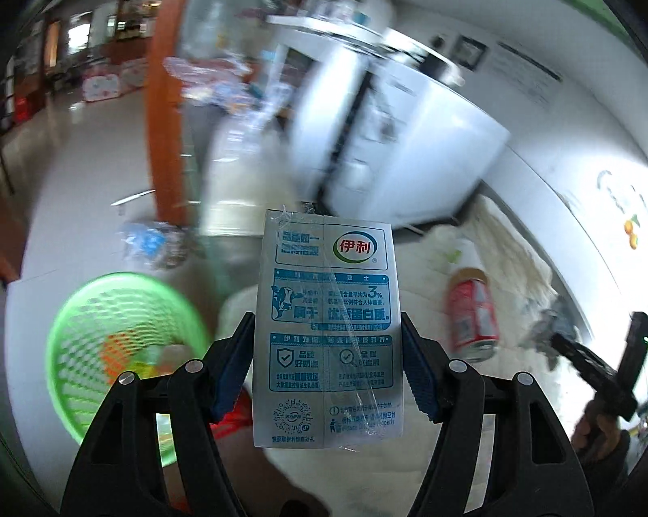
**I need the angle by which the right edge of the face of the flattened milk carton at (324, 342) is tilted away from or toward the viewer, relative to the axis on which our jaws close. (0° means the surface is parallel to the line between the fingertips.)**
9° away from the viewer

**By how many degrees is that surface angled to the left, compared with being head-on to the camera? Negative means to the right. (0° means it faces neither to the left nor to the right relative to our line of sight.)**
-10

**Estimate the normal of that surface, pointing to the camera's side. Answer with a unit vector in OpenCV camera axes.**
x=0.17, y=-0.40, z=-0.90

